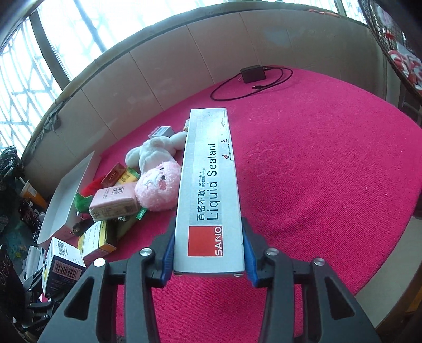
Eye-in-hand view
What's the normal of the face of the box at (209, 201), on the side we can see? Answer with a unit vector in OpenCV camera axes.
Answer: (-0.04, -0.62, -0.78)
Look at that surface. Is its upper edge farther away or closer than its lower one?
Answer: farther away
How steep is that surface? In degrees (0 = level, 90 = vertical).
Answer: 19 degrees
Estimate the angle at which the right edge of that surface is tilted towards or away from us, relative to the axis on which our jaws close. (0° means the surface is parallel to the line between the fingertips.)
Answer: 3 degrees towards
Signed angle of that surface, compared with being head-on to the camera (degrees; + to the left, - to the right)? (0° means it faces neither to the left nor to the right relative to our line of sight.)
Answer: 3
